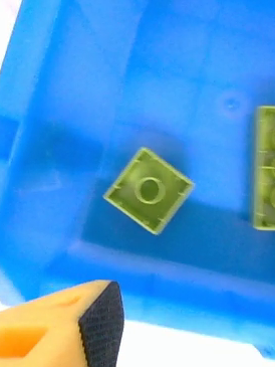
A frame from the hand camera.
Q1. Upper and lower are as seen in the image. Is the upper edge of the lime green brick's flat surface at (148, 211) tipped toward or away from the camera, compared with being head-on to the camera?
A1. Toward the camera

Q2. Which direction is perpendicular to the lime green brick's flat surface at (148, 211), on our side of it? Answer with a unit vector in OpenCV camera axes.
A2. (-0.07, 0.12, -0.99)

